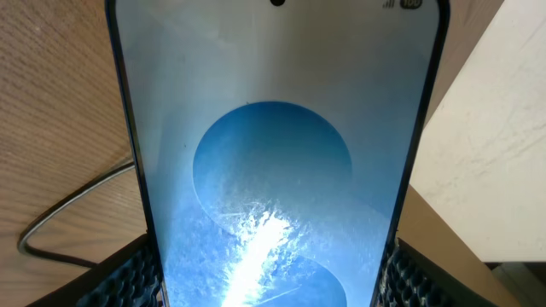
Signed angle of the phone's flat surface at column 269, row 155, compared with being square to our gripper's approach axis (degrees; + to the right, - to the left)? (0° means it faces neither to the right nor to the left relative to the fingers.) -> -1
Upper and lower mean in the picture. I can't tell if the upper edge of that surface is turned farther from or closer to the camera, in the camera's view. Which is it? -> Closer.
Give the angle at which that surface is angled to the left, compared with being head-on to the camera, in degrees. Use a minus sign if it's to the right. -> 2
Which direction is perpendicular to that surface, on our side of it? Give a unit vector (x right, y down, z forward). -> (-0.03, 0.34, -0.94)
